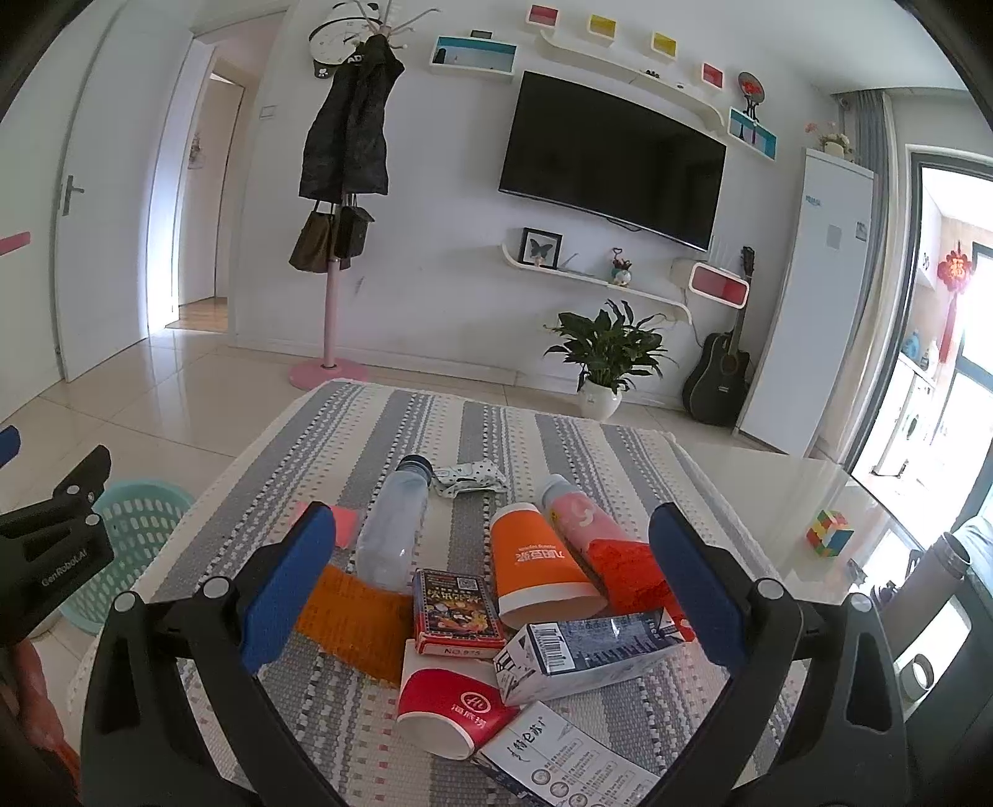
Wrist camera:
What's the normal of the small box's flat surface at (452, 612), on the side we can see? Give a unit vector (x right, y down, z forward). x=0.23, y=-0.97, z=-0.11
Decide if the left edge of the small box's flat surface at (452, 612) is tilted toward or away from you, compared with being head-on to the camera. toward
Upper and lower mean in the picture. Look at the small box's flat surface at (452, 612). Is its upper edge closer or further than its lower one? further
